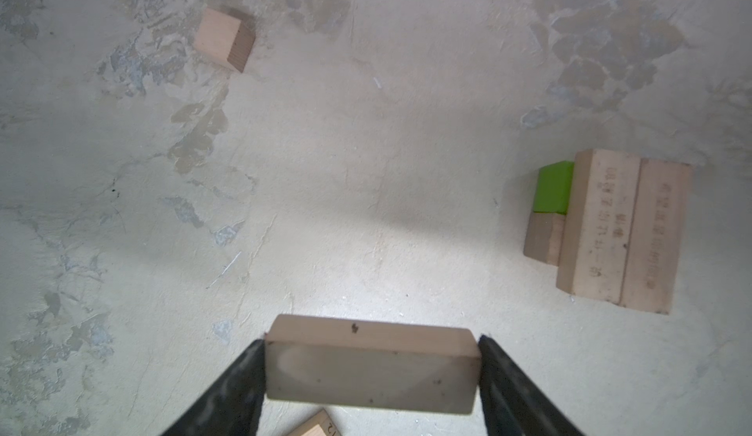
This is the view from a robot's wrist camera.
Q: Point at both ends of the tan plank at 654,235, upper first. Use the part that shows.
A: 663,158 and 645,312
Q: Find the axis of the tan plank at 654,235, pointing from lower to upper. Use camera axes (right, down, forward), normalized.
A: x=0.12, y=-0.99, z=-0.04
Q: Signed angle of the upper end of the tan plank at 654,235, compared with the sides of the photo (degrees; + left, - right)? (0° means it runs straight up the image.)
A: -7
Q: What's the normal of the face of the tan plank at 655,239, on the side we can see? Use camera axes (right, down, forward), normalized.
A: x=-0.08, y=0.03, z=-1.00
